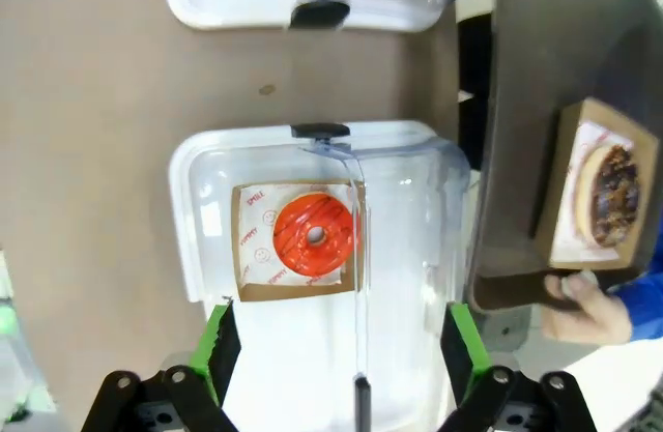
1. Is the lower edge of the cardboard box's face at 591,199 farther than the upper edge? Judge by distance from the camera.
yes
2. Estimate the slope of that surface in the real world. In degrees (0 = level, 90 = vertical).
10 degrees
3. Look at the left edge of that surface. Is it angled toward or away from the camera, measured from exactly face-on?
toward
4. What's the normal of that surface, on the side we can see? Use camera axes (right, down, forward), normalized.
x=0.10, y=0.31, z=-0.95
